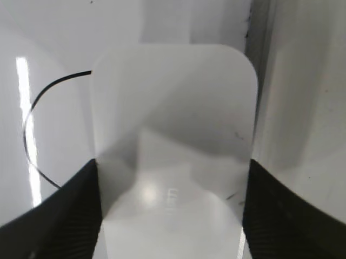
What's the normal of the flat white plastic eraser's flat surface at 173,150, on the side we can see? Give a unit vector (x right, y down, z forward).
[-0.03, 0.33, -0.94]
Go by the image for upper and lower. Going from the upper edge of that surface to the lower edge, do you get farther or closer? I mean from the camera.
farther
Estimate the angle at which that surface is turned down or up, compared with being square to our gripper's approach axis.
up by 7°
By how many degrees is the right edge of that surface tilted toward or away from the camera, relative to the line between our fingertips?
toward by 3°
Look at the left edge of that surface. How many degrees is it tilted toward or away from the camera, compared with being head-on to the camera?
away by 2°
